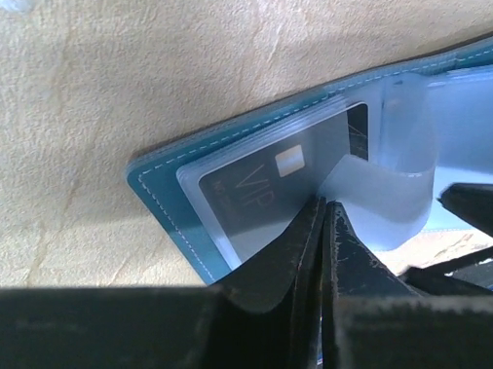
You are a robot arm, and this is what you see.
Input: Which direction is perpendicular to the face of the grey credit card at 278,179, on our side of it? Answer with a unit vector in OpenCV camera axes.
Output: [0.29, 0.68, -0.68]
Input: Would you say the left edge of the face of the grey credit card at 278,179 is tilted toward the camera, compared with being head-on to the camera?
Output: yes
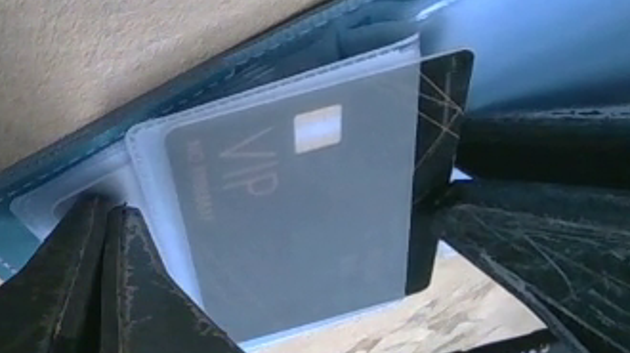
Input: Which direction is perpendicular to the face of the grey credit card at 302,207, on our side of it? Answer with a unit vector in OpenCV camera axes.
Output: [0.33, 0.73, -0.60]
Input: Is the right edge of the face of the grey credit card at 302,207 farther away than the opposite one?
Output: yes
